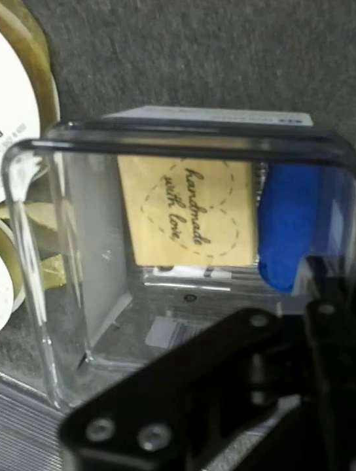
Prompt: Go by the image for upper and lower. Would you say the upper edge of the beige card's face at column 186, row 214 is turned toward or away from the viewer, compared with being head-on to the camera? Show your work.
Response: Normal (right, down, forward): (-0.19, 0.57, -0.80)
Result: toward

